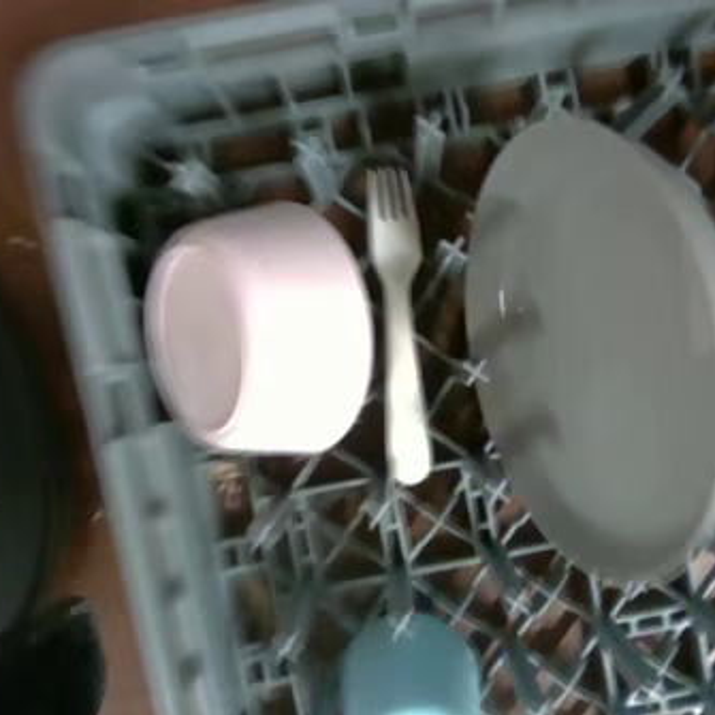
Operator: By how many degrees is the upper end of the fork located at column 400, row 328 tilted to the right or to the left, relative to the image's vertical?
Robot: 4 degrees left
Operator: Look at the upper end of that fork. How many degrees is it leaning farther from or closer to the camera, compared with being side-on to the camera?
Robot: 3 degrees farther
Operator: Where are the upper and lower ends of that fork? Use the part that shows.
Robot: column 389, row 169 and column 410, row 483
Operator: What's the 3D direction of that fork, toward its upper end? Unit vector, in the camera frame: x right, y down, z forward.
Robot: (-0.07, -1.00, 0.02)
